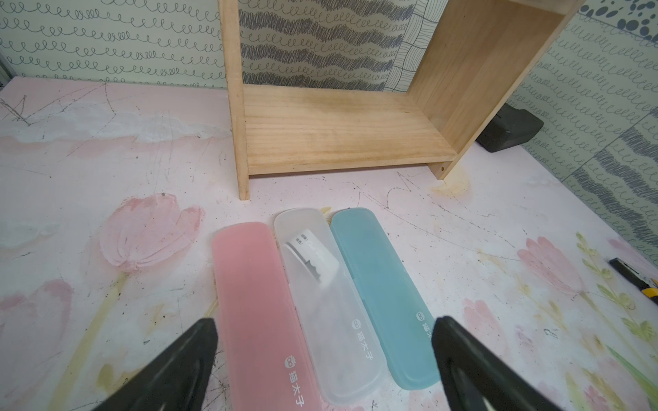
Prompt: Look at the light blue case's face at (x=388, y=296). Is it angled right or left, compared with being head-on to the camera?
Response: Right

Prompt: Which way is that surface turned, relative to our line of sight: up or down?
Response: Up

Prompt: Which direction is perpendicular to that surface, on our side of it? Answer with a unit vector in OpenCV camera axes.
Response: x=0.15, y=-0.62, z=-0.77

